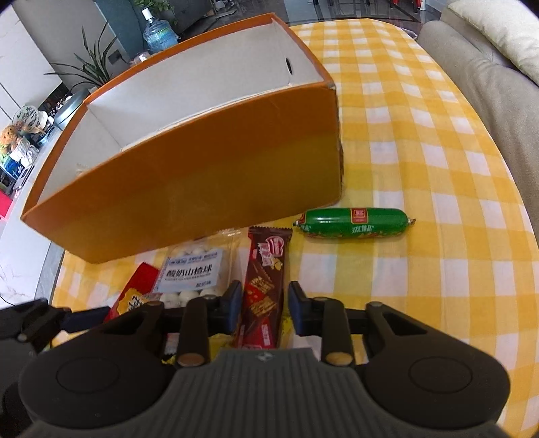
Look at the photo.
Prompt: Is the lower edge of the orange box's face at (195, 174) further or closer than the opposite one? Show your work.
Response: Normal (right, down, forward): (0.13, 0.83, -0.55)
Result: further

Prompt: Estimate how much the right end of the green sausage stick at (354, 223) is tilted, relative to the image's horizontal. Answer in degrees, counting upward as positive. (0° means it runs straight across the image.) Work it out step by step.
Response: Ends: right (415, 222); left (293, 223)
Result: 0

